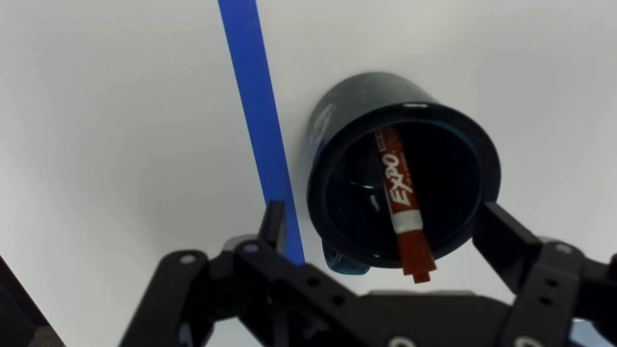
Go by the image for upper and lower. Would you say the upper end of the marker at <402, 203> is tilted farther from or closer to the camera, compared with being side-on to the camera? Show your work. Ends: upper <385, 127>; lower <421, 282>
Axis, lower to upper (right, down, forward): [-0.15, -0.95, 0.29]
Result: Farther.
